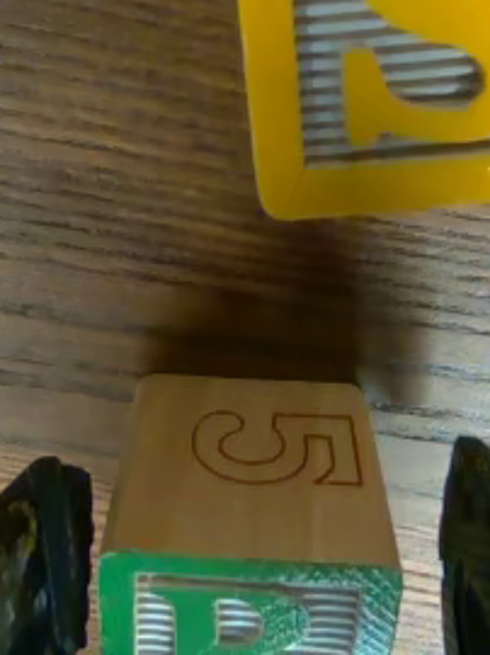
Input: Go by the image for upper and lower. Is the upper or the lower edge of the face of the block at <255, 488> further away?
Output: upper
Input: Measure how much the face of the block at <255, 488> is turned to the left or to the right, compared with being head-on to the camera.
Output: 3° right
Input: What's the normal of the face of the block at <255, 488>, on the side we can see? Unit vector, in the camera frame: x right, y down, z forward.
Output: (0.03, -0.78, -0.62)
